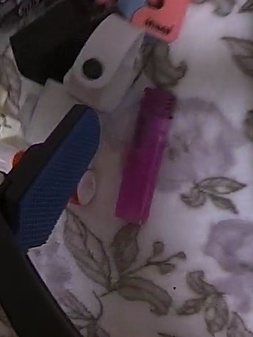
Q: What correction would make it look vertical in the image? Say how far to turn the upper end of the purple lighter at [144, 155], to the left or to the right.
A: Turn it 13 degrees left.
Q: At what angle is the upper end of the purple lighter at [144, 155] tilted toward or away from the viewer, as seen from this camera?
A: 2 degrees toward.
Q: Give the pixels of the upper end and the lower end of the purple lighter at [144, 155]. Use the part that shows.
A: [160, 88] and [129, 222]
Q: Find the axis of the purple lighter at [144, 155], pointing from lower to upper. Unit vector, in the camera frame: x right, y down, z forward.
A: (0.25, -0.97, -0.08)
